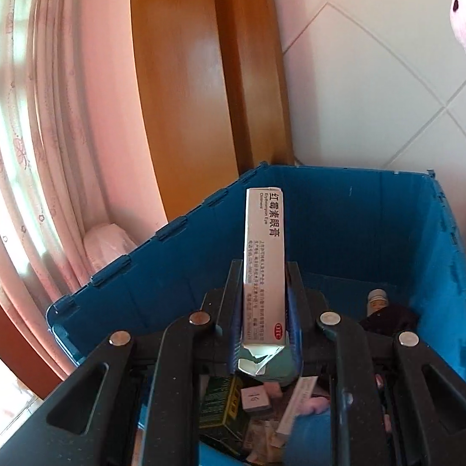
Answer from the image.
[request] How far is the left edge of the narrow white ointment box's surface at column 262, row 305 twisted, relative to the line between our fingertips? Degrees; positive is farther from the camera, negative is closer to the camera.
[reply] -3
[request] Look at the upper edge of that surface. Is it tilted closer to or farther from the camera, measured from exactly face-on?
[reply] Farther
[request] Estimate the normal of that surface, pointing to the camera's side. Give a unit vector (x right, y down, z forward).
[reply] (-0.03, -0.45, -0.89)
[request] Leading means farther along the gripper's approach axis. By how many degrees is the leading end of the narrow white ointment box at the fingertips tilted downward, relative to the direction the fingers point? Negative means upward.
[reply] -44
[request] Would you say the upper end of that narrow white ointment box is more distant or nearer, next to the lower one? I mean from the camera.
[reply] More distant
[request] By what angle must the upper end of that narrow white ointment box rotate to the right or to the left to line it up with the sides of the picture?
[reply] 0°
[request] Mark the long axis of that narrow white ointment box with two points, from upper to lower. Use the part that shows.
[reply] column 263, row 188 and column 264, row 375
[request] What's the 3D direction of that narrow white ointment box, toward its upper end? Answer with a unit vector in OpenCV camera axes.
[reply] (0.05, -0.92, 0.40)
